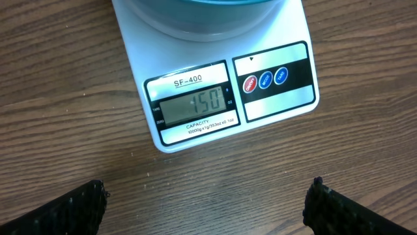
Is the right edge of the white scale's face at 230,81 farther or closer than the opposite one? Farther.
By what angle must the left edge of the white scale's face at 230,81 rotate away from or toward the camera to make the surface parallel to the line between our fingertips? Turn it 9 degrees away from the camera.
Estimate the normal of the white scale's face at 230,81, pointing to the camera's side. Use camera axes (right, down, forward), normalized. (0.15, 0.12, -0.98)
